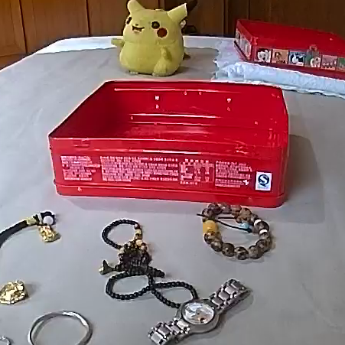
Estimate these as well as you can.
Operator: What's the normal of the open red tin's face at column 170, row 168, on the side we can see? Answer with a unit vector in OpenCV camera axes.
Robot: x=-0.17, y=0.40, z=-0.90
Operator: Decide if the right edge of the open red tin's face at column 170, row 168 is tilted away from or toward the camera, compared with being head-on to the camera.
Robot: Toward.
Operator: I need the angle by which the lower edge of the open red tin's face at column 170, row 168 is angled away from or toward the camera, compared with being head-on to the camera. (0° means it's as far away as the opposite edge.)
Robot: 24° away.
